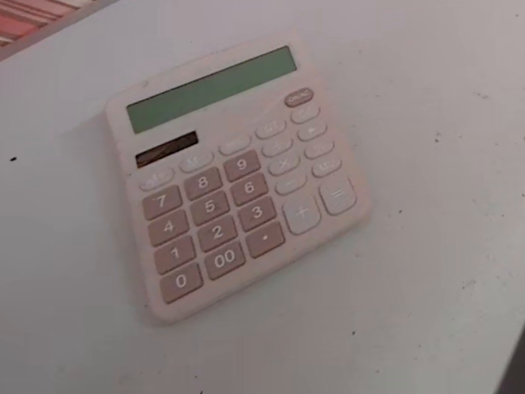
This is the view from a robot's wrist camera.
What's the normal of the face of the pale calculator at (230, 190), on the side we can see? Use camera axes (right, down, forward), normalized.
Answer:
(-0.23, -0.44, -0.87)
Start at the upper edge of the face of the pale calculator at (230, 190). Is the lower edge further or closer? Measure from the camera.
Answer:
Closer.
